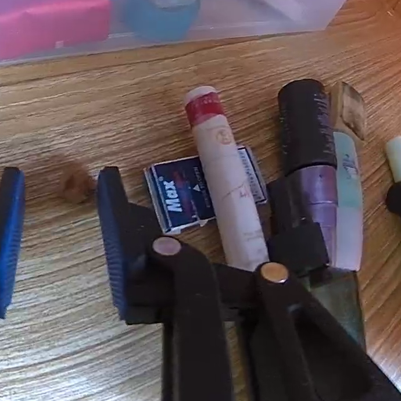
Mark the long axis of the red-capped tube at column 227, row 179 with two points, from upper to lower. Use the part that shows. column 197, row 87 and column 250, row 271
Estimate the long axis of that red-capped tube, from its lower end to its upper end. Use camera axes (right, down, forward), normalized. x=-0.25, y=-0.94, z=0.24
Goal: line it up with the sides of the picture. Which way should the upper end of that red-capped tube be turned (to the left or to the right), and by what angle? turn it 16 deg right
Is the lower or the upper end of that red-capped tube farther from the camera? upper
